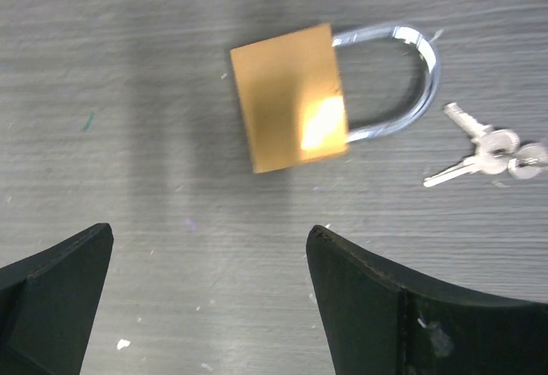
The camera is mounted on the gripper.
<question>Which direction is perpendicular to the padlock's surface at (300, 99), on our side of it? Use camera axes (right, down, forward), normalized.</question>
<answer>[0.00, 0.29, -0.96]</answer>
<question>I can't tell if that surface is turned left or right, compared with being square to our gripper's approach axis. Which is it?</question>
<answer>left</answer>
